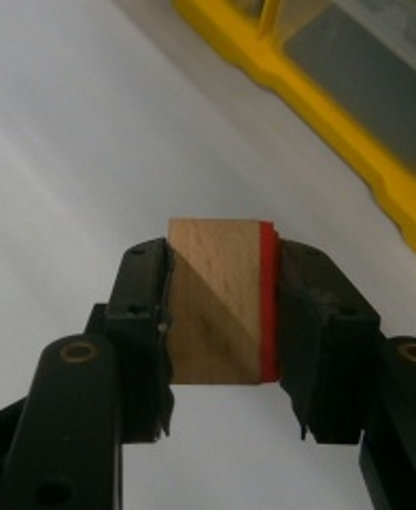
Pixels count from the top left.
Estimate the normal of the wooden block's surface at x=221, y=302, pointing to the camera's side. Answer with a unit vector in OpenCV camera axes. x=-0.05, y=-0.13, z=-0.99
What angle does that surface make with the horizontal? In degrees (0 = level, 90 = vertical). 9 degrees
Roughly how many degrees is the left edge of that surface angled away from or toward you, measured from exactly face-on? away by 1 degree
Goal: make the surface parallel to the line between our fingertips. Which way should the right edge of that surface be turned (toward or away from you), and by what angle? turn it away from me by 7 degrees
